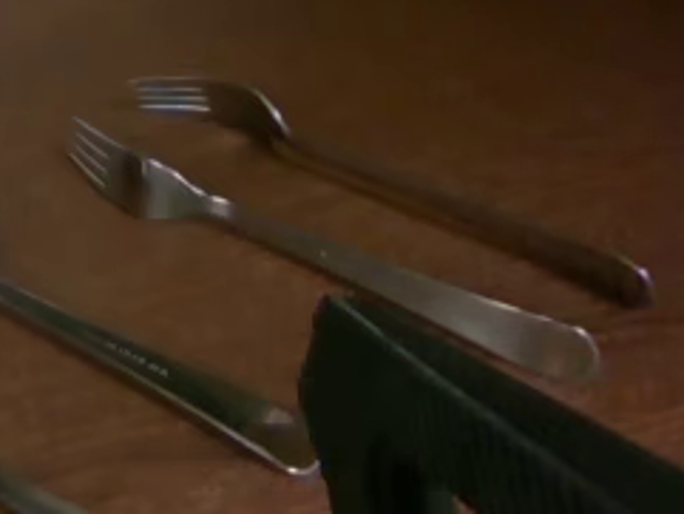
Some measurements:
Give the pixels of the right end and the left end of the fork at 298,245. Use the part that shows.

599,364 and 65,154

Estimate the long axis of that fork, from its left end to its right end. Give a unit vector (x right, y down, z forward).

(0.91, 0.33, -0.25)

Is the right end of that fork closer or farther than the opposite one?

Closer.

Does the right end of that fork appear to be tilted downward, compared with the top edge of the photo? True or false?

True.

